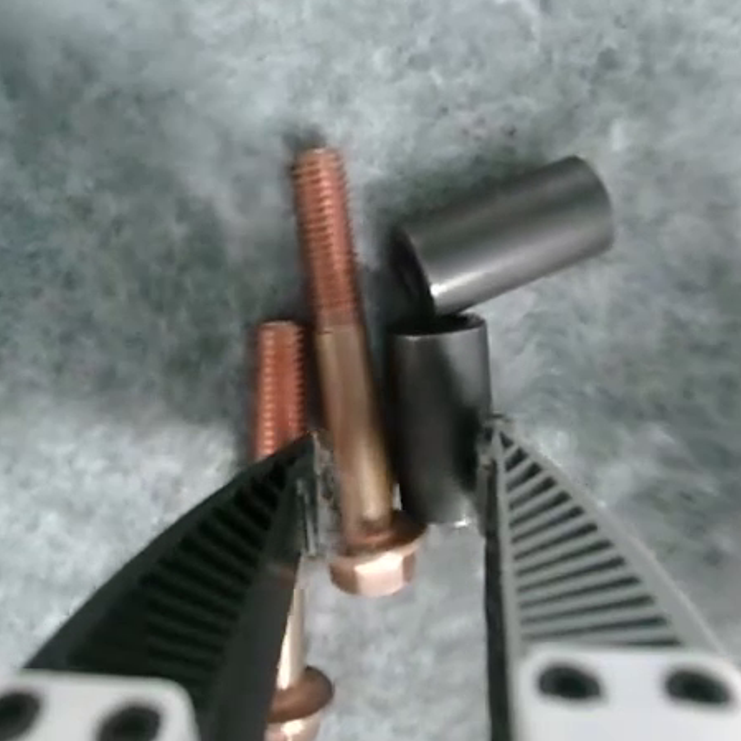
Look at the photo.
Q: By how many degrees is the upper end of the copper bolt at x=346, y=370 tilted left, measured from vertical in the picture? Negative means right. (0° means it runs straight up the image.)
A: 9
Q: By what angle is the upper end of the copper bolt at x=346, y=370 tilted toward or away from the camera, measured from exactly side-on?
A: 7 degrees toward the camera
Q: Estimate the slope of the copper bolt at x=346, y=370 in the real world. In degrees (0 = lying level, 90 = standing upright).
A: 6 degrees
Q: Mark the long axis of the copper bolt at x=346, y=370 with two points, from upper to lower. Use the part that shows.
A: x=311, y=149 and x=381, y=595
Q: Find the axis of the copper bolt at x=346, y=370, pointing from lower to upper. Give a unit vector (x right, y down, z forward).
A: x=-0.15, y=-0.98, z=-0.12
